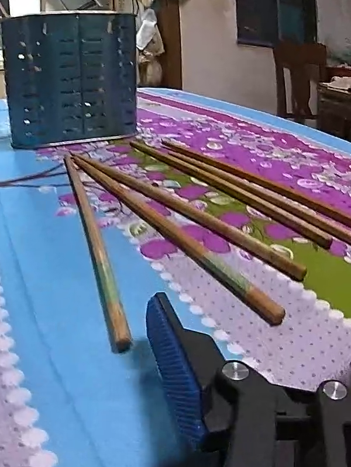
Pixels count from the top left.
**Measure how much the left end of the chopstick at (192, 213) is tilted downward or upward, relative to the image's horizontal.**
upward by 28 degrees

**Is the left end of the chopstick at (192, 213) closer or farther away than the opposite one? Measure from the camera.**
farther away

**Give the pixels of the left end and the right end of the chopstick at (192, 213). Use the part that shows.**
(75, 154) and (305, 275)

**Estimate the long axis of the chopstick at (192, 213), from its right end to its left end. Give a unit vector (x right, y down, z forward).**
x=-0.68, y=-0.40, z=0.62

